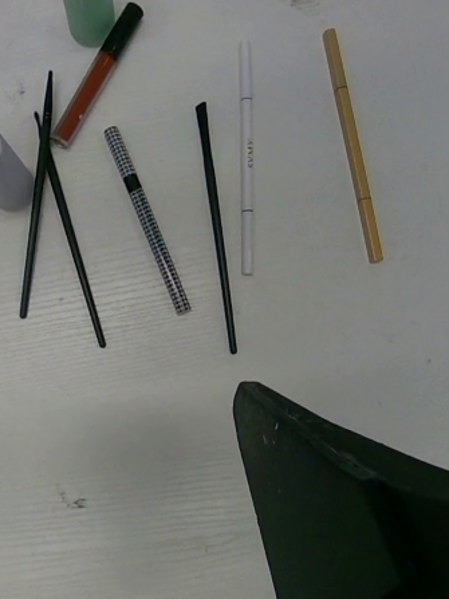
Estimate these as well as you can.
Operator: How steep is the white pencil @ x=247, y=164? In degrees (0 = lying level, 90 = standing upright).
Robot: 1 degree
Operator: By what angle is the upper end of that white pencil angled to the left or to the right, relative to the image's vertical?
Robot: 1 degree left
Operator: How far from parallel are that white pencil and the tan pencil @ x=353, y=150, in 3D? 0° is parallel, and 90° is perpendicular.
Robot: 10 degrees
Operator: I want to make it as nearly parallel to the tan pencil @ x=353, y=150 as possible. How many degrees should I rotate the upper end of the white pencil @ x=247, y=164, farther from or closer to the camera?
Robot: turn it 2 degrees closer to the camera
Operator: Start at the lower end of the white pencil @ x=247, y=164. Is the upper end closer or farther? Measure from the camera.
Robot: farther
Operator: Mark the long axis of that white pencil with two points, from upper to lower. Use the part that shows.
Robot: x=245, y=41 and x=248, y=275
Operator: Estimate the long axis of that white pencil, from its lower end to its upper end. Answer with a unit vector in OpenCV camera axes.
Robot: x=-0.01, y=-0.99, z=0.13
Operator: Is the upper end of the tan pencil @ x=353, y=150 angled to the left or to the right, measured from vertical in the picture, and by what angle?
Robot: 12 degrees left
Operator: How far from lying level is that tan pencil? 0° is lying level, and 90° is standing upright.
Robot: 0 degrees
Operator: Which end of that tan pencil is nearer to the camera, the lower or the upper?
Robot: lower
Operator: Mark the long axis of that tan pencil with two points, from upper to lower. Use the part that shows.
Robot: x=328, y=29 and x=377, y=263
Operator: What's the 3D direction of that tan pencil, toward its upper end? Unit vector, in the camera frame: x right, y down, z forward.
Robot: x=-0.18, y=-0.98, z=0.10
